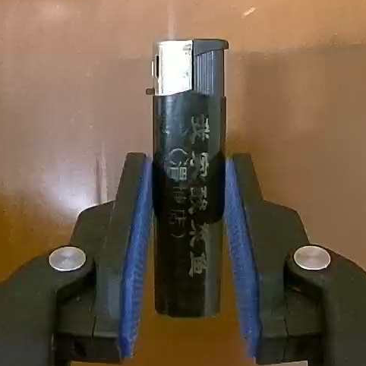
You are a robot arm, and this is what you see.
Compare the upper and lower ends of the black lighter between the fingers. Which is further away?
The lower end
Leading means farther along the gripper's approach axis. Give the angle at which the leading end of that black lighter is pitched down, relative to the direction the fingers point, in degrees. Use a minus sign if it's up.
-74
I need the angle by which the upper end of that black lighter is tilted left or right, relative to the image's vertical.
Right by 1 degree
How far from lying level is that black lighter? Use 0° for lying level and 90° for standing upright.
13 degrees
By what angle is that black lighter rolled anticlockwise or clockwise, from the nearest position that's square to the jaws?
0 degrees
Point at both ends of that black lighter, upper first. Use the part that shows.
(190,39) and (188,316)
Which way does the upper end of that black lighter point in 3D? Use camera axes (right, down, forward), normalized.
(0.01, -0.96, -0.27)
